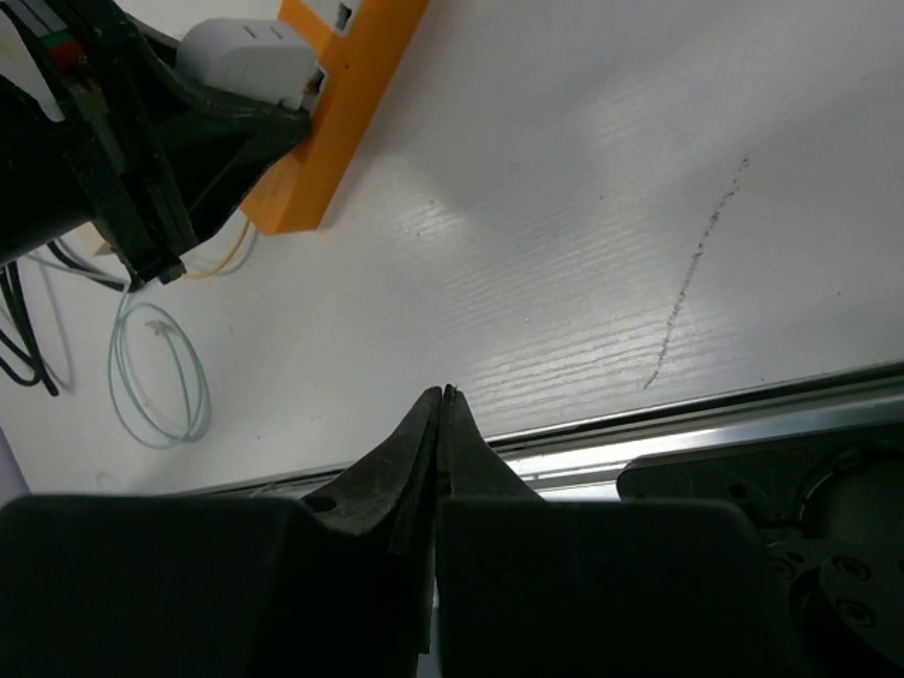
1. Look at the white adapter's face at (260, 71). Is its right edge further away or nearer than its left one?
Further away
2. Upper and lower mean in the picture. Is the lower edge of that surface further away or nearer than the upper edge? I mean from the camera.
Further away
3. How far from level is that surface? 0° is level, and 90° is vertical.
88°
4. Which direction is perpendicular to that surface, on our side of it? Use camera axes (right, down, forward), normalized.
x=0.70, y=0.69, z=-0.20
